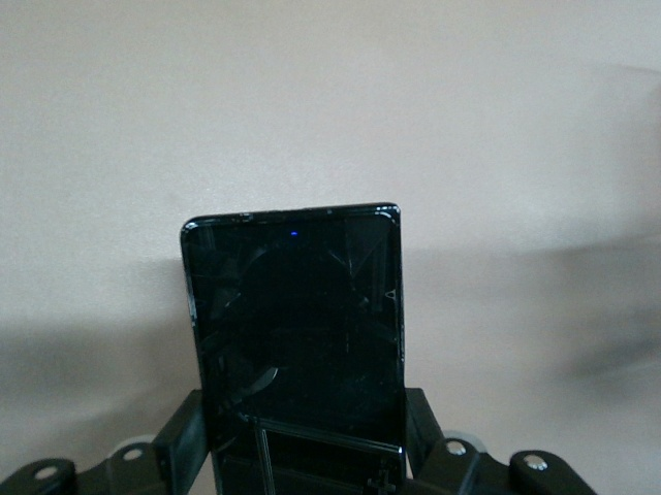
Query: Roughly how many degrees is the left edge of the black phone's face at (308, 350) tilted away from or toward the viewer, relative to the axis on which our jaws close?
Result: toward by 1 deg
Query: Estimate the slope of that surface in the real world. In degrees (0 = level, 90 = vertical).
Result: 24 deg
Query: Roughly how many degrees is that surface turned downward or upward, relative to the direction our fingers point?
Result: down by 6 deg
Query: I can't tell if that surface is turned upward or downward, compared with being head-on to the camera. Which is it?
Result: down
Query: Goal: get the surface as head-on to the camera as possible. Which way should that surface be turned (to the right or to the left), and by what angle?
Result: turn it right by 3 deg
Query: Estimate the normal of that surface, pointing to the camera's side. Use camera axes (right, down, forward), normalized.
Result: x=0.01, y=0.17, z=-0.99
